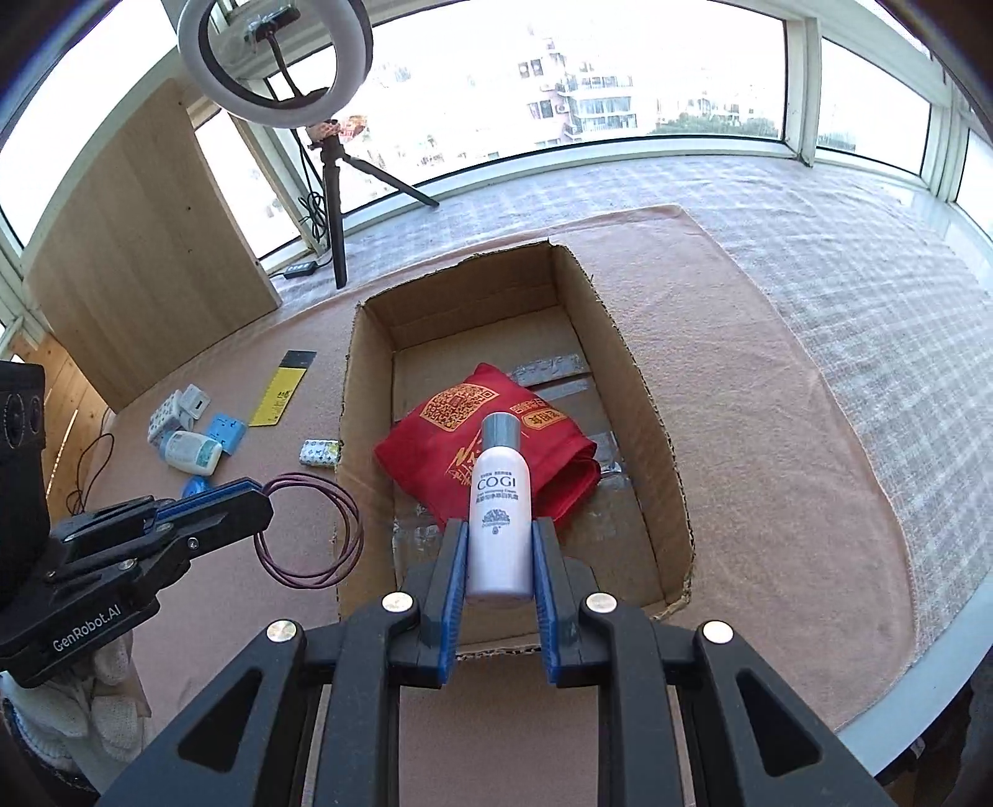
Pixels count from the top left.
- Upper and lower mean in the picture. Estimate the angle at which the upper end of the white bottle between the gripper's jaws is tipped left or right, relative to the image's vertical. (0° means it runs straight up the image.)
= 0 degrees
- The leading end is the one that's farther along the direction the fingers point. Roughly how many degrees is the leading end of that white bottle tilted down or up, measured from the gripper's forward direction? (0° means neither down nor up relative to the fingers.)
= 30 degrees up
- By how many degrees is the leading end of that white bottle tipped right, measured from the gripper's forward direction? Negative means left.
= 0
